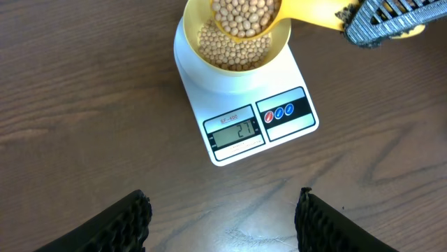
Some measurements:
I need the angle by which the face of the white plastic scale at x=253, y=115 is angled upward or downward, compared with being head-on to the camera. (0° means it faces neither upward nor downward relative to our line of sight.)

up by 7 degrees

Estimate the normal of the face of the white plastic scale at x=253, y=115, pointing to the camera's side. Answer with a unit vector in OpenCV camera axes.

[0.05, -0.07, -1.00]

